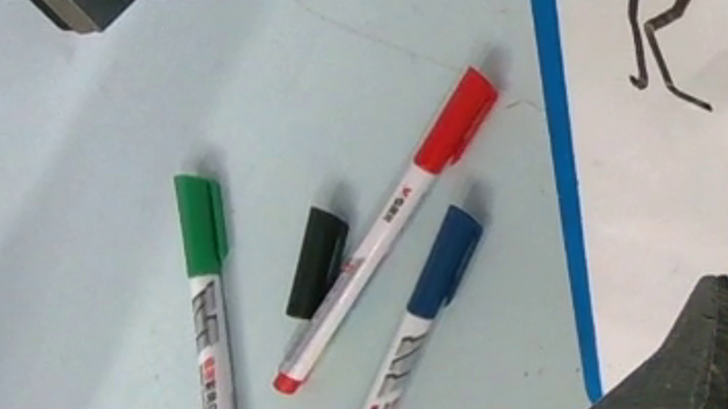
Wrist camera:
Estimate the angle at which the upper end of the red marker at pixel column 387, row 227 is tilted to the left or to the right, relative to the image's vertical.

34 degrees right

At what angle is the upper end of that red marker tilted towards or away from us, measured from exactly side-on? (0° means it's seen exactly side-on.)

14 degrees towards

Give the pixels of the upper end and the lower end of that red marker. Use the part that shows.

column 487, row 78 and column 279, row 390

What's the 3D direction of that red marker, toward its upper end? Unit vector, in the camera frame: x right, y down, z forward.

x=0.50, y=-0.83, z=-0.23

